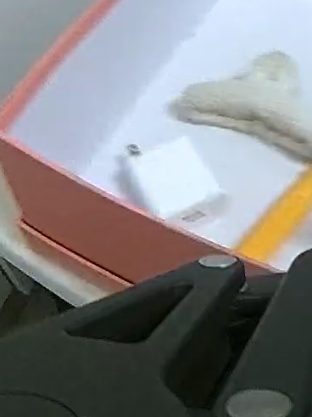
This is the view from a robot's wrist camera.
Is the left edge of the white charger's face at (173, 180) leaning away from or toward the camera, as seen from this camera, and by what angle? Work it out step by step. Normal (right, down, forward): (-0.09, -0.54, -0.83)
Result: 4 deg away
